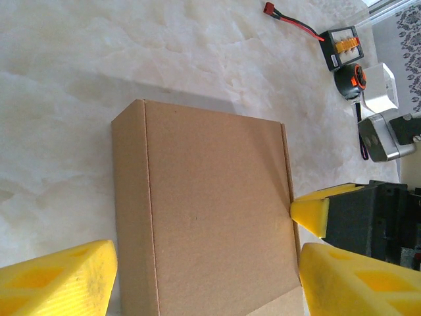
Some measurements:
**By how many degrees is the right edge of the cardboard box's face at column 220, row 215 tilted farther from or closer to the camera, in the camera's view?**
41 degrees farther

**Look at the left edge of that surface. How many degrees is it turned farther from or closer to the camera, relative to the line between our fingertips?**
38 degrees closer

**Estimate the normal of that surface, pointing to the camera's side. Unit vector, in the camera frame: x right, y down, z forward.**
[0.62, -0.17, -0.76]

